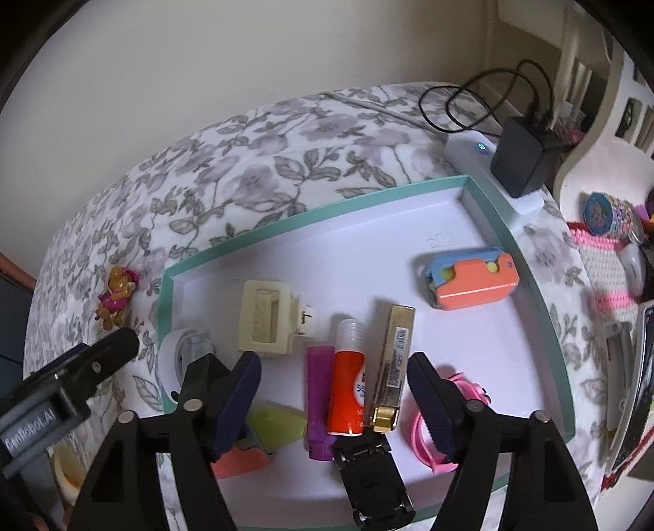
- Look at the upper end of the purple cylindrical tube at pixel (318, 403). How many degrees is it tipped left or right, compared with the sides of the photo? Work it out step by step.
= Ends: upper (319, 344); lower (318, 461)
Result: 0°
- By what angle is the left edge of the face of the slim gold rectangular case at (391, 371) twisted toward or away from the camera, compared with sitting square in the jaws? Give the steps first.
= Normal (right, down, forward): (-0.15, -0.43, -0.89)
Line between the fingertips: (1.00, 0.00, -0.02)
Result: away by 8°
